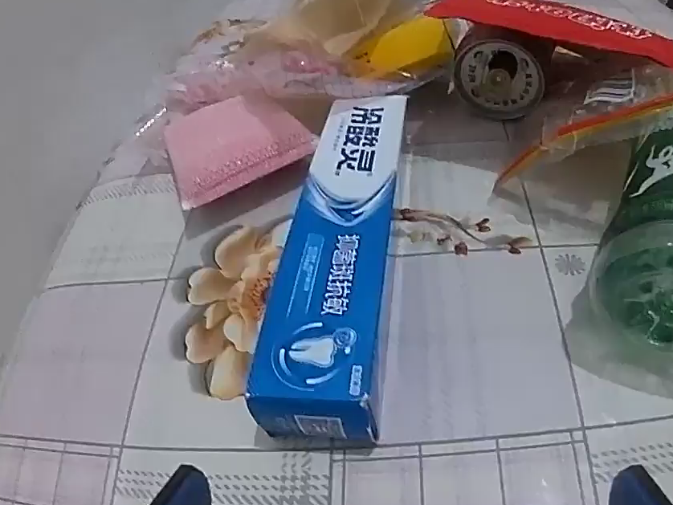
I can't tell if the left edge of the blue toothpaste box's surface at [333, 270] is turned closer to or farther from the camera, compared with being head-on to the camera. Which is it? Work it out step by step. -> Normal (right, down, forward): [-0.17, -0.69, -0.70]
Result: Farther from the camera
